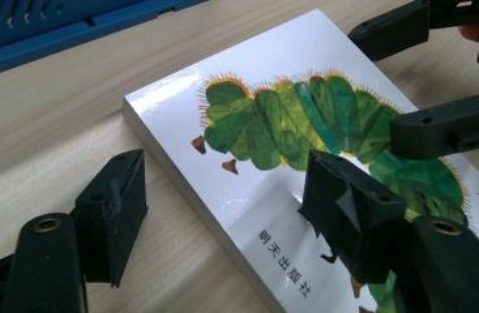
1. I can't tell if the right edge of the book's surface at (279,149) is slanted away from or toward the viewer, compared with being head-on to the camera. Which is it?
away
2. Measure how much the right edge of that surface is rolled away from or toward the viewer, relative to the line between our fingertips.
away by 14°
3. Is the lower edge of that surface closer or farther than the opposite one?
closer
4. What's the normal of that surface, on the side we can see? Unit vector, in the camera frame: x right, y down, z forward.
x=0.36, y=-0.40, z=-0.84
